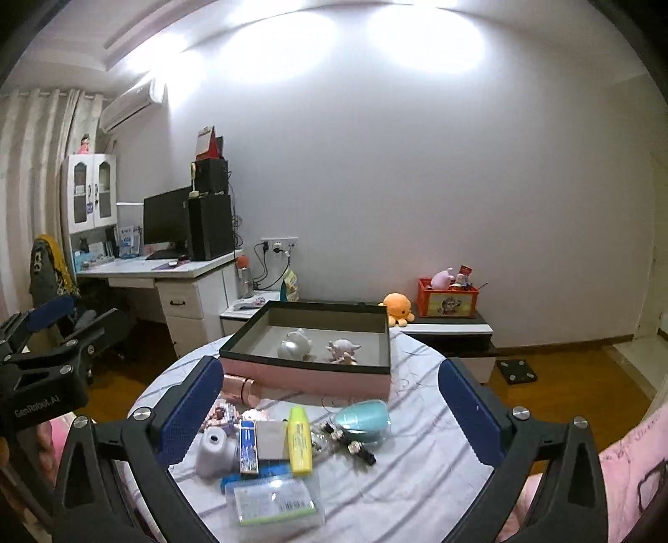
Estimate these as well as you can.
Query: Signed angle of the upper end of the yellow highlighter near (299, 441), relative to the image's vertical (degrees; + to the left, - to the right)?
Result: 4
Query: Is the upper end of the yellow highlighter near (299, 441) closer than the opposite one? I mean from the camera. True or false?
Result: false
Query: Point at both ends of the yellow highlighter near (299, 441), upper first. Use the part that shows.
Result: (297, 405) and (302, 476)
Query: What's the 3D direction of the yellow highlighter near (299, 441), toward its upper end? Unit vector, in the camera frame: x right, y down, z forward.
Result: [-0.15, -0.25, 0.96]
